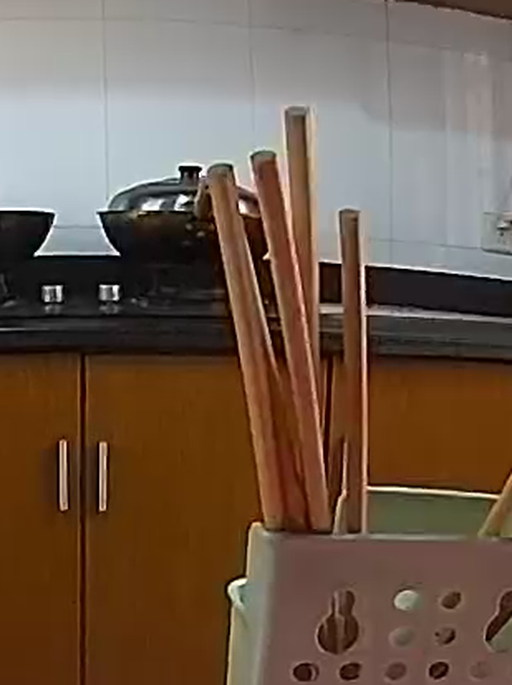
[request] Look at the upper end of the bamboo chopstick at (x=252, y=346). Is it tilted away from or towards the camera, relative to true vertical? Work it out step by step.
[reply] Ends: upper (x=219, y=164); lower (x=278, y=530)
Axis, lower to upper (right, down, forward): (-0.12, -0.82, -0.56)
Up: (0.05, -1.00, -0.07)
Result: towards the camera
